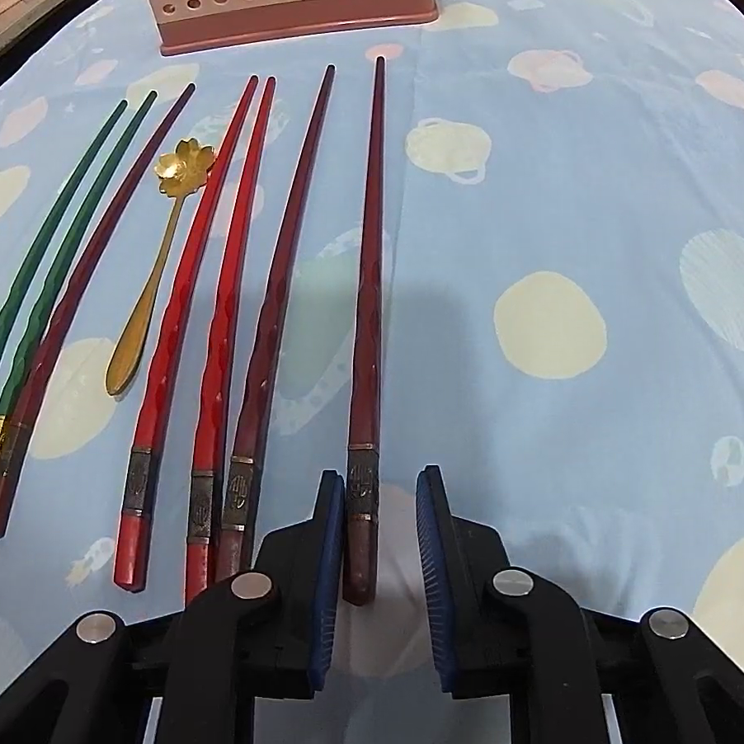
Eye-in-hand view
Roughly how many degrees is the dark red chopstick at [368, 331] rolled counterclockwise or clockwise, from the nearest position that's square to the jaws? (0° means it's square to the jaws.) clockwise by 2 deg
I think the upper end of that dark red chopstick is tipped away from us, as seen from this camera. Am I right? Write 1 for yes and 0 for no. 1
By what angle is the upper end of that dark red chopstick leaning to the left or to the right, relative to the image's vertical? to the right by 2 deg
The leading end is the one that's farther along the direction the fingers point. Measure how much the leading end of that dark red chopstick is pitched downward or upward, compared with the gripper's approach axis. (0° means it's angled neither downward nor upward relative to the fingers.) upward by 46 deg
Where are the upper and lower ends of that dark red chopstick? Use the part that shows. [381, 58] and [357, 605]
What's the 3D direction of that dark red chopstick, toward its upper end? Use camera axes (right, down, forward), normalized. x=0.03, y=-0.88, z=0.47
